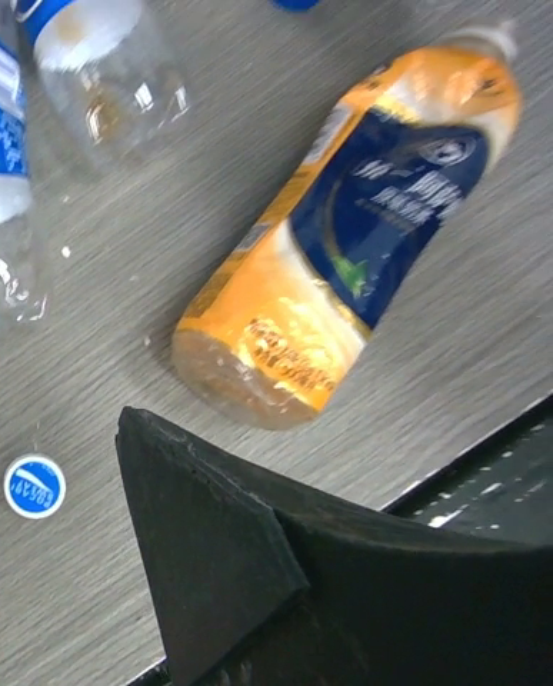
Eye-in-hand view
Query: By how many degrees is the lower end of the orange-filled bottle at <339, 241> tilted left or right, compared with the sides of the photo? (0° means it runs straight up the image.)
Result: Left by 36 deg
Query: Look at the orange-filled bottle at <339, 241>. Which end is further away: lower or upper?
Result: The upper end
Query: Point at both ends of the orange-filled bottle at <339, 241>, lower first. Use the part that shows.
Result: <220, 409> and <500, 20>
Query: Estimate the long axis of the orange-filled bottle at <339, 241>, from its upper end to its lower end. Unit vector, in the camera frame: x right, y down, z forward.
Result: (-0.48, 0.76, -0.45)
